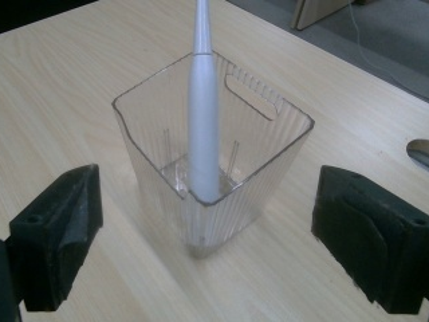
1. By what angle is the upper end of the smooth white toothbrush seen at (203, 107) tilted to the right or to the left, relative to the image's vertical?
1 deg left
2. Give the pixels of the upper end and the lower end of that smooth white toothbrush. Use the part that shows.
(201, 0) and (204, 203)
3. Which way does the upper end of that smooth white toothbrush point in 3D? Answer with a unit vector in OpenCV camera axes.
(-0.01, -1.00, -0.07)
